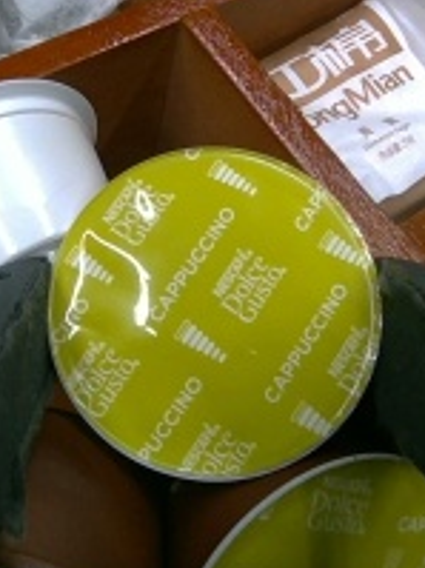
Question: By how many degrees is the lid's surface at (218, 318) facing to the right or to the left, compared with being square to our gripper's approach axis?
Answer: to the left by 4°

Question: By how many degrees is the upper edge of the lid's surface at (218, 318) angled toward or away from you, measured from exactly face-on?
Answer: away from me by 4°

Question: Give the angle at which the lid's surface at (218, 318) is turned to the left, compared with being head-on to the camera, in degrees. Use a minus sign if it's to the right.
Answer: -3

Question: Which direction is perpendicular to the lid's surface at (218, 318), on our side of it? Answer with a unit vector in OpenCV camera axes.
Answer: (0.04, -0.13, -0.99)

